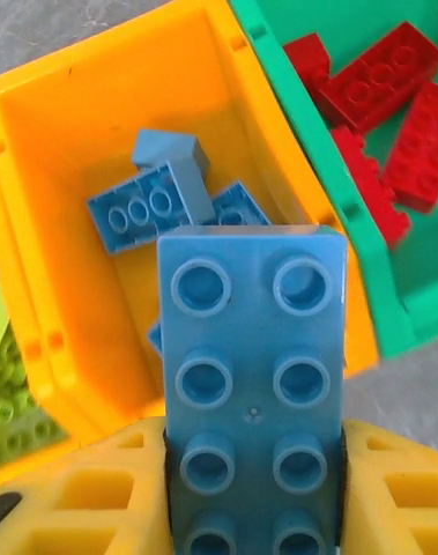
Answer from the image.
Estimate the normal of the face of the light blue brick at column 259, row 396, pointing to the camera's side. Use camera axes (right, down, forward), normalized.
[-0.09, 0.14, -0.99]
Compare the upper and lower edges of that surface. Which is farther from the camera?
Lower
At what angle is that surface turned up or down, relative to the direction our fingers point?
19 degrees up
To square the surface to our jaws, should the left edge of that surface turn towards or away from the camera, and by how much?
0 degrees
